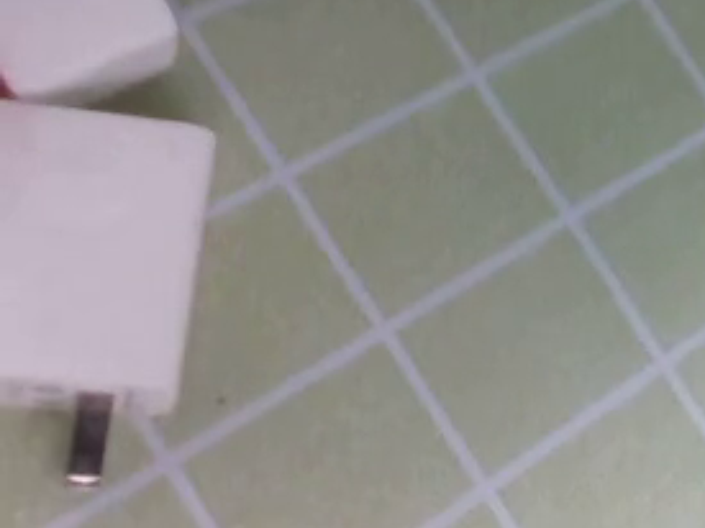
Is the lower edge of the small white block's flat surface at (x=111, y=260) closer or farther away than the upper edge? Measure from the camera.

closer

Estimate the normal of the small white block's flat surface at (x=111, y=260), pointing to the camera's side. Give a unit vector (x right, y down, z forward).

[0.14, -0.27, -0.95]

